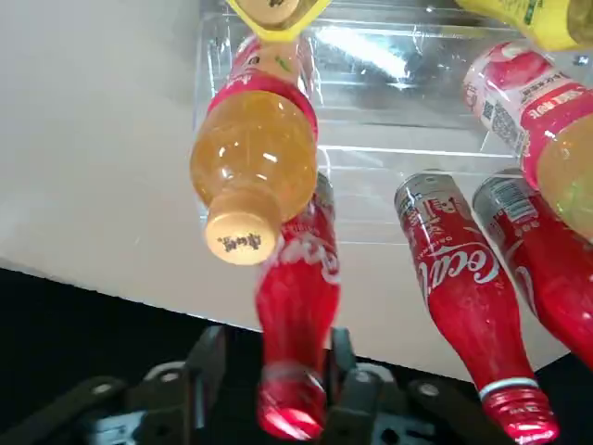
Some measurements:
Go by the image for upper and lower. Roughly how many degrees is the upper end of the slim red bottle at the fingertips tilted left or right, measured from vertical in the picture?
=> right by 9°
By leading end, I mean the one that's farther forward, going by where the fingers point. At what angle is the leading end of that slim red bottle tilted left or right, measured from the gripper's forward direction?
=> right by 8°
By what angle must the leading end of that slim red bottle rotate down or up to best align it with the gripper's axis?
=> turn it down by 30°
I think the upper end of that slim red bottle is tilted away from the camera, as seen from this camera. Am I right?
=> yes
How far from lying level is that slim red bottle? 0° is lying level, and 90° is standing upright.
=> 82°
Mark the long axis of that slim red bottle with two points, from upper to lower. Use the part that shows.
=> (321, 174) and (279, 437)
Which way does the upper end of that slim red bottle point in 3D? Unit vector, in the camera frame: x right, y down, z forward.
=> (0.13, -0.59, 0.80)
